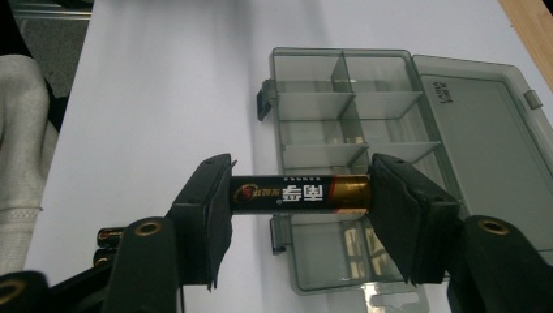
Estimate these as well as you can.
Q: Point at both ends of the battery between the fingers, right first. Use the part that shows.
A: (370, 195) and (230, 195)
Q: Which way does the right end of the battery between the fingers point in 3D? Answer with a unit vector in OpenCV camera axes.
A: (1.00, 0.01, 0.04)
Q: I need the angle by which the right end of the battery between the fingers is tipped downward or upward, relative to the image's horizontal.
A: 0°
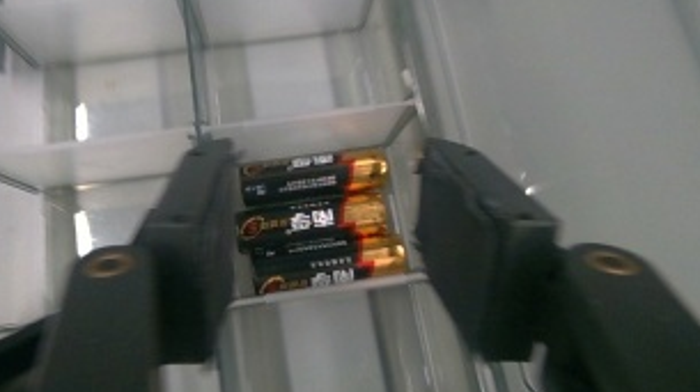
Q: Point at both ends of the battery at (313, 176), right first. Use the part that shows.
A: (387, 166) and (240, 186)
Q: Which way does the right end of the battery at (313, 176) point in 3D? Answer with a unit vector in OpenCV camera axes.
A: (0.97, -0.14, 0.18)
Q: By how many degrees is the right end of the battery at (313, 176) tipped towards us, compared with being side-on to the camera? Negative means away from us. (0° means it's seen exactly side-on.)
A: -7
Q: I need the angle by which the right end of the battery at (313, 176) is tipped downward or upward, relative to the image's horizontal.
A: Up by 8°
